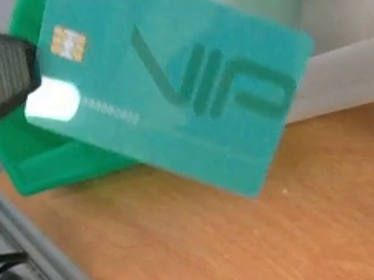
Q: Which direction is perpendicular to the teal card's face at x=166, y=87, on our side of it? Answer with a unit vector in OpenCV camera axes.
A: (-0.12, 0.06, -0.99)
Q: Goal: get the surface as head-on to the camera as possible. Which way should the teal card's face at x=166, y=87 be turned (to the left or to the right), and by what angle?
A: turn it to the right by 9°
